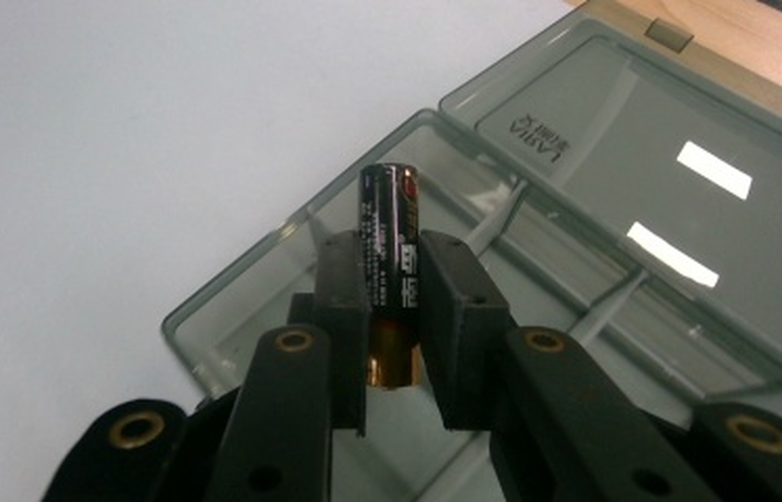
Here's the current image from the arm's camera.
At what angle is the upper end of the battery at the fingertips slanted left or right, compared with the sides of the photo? left by 2 deg
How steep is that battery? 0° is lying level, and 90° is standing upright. 11 deg
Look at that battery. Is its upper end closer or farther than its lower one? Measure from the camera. farther
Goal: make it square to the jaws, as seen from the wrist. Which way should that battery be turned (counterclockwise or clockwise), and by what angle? turn it clockwise by 1 deg
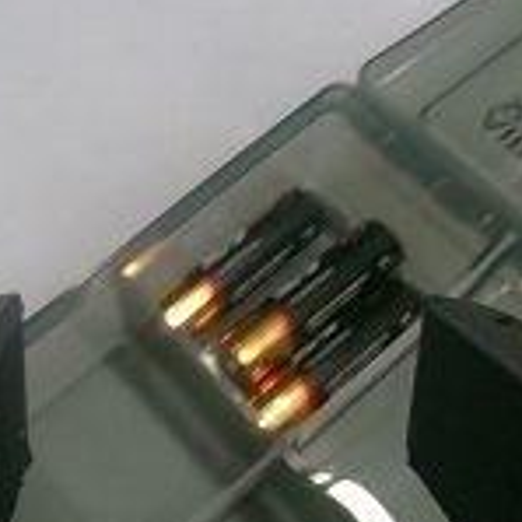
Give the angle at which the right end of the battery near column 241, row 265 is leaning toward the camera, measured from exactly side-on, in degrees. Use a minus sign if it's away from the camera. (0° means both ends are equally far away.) -20
